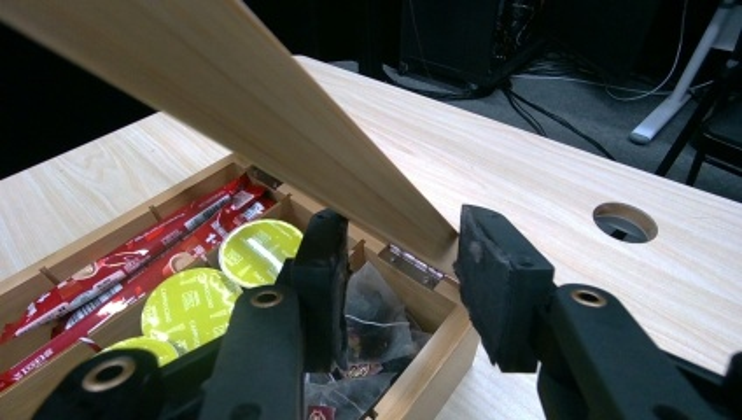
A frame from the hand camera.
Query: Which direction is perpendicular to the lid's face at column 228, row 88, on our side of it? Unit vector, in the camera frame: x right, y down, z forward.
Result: (0.62, 0.40, -0.67)
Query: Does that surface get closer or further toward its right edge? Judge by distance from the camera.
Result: Further.
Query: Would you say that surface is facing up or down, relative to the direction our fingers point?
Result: Down.
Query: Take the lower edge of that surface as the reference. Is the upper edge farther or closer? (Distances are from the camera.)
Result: Closer.
